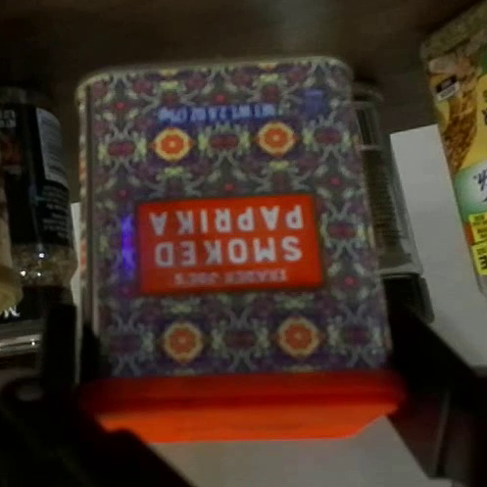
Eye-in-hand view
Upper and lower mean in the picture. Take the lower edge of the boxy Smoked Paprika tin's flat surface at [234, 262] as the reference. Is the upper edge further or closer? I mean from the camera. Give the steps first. Normal (right, down, forward): [0.10, -0.39, -0.91]
Result: Further.
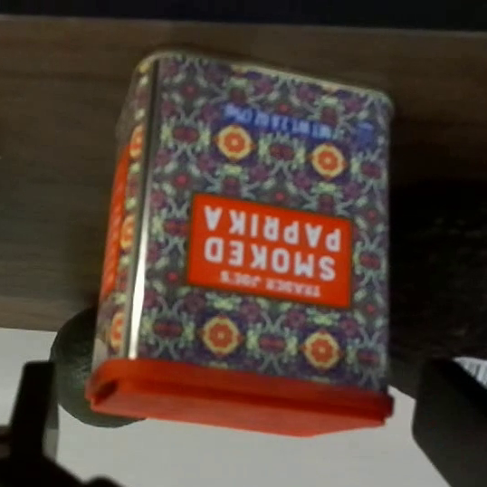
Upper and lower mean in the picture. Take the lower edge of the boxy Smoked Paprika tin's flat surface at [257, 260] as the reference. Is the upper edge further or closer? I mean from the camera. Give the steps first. Normal (right, down, forward): [0.35, -0.30, -0.89]
Result: Further.
